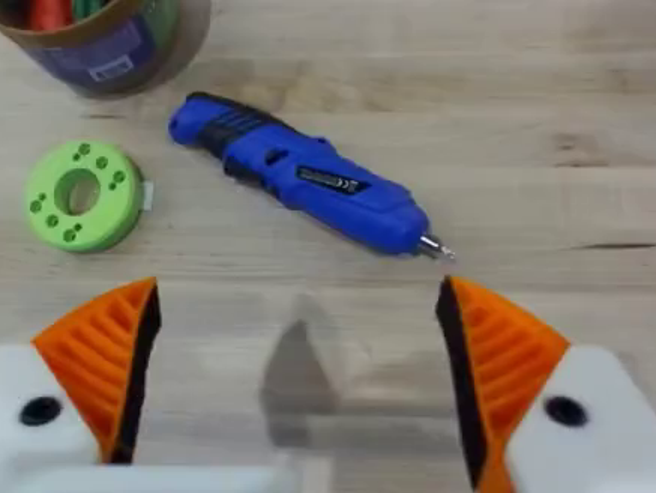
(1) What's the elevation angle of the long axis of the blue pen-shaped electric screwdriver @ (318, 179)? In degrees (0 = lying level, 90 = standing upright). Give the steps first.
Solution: Ends: left (179, 103); right (454, 255)
Axis, right to left (right, down, forward): (-0.82, -0.49, 0.29)
Up: (-0.06, -0.24, -0.97)
Result: 7°
